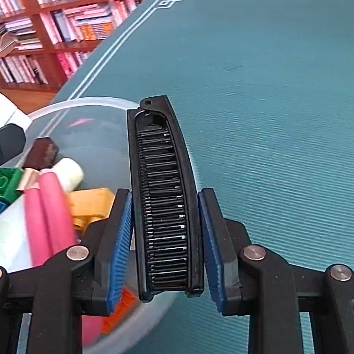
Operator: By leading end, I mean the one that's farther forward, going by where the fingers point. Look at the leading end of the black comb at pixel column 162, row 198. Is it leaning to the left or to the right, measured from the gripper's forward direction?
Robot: left
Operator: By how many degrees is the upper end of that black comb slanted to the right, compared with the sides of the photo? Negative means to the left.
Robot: -8
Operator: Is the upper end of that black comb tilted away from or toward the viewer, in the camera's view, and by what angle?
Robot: away by 30 degrees
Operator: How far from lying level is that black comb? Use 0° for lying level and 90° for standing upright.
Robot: 6 degrees
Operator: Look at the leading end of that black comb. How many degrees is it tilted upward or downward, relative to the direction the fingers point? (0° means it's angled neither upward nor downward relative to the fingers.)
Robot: up by 34 degrees
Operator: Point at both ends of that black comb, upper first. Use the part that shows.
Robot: column 149, row 97 and column 175, row 298
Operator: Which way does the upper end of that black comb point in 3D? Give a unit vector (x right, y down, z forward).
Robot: (-0.15, -0.86, 0.49)
